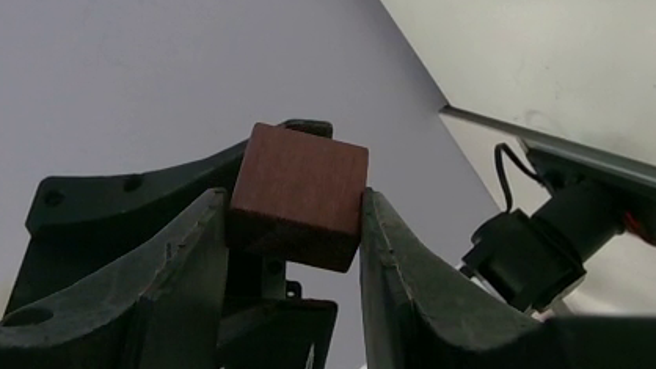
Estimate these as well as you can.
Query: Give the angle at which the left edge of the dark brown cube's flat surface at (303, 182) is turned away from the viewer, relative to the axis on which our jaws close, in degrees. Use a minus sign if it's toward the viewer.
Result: -8
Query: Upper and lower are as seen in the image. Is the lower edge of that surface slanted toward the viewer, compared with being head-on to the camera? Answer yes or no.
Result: Yes.
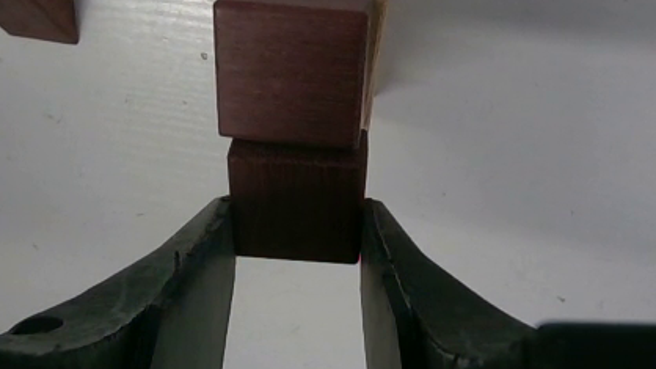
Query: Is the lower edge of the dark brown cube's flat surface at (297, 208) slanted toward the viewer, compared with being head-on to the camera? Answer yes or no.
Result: No.
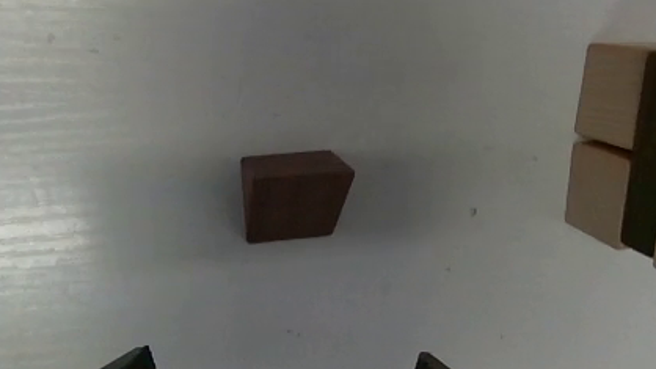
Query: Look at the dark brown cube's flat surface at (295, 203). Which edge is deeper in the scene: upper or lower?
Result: The lower edge.
